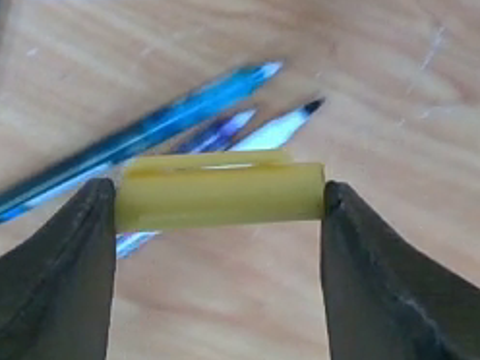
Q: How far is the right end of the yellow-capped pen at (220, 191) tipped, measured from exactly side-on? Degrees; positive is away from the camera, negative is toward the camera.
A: -3
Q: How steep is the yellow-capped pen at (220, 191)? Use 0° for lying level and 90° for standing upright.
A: 1°
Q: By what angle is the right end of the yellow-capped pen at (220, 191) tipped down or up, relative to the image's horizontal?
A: 2° up
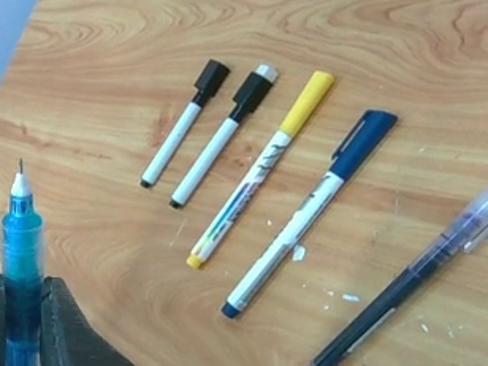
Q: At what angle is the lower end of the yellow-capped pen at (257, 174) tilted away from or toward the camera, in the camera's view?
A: 1° toward
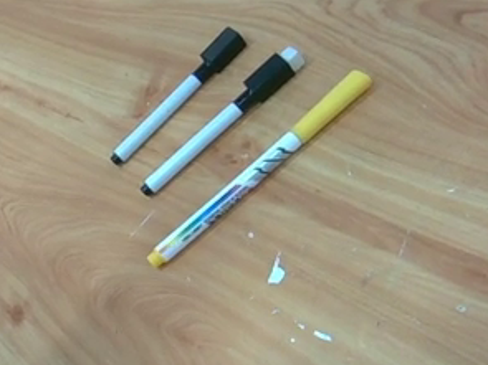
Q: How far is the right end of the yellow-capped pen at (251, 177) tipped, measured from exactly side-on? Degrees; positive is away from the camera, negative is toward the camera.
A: 4
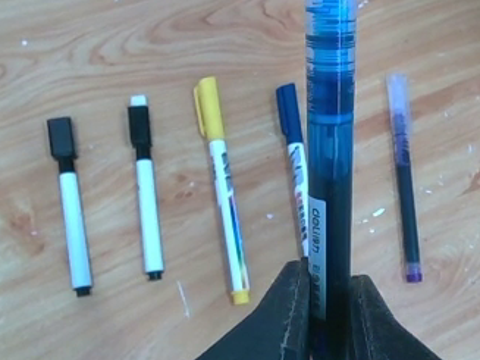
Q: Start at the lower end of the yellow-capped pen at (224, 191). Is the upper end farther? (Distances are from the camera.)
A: Yes
